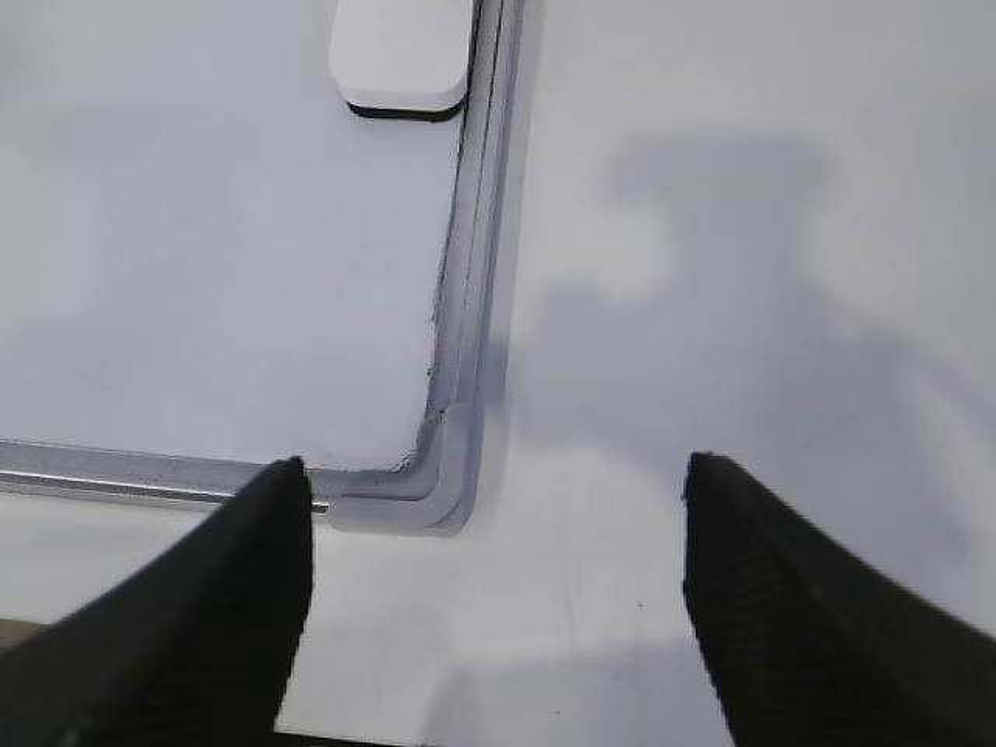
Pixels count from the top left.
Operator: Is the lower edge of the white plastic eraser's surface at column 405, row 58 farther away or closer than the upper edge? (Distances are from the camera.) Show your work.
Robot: Normal (right, down, forward): [-0.03, -0.27, -0.96]
Result: closer
